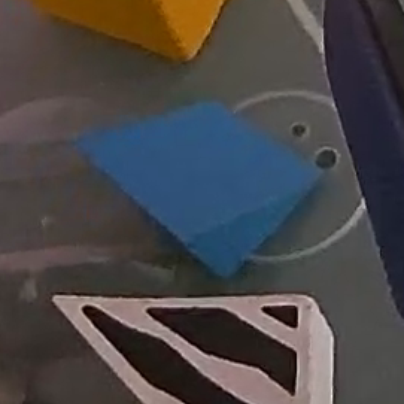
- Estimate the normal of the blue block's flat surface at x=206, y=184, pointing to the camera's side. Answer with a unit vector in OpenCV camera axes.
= [0.16, -0.62, -0.77]
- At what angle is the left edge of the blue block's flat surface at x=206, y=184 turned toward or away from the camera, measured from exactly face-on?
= toward by 12 deg
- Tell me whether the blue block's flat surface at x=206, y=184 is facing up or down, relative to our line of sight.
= up
